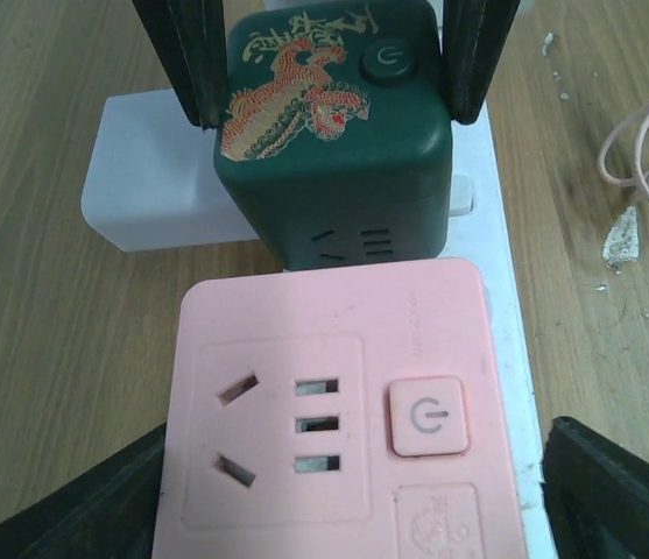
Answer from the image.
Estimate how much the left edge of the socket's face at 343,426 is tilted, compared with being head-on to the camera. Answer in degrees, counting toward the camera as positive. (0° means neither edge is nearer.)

-9

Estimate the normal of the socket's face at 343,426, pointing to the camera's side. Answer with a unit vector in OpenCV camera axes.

(-0.19, -0.42, -0.89)

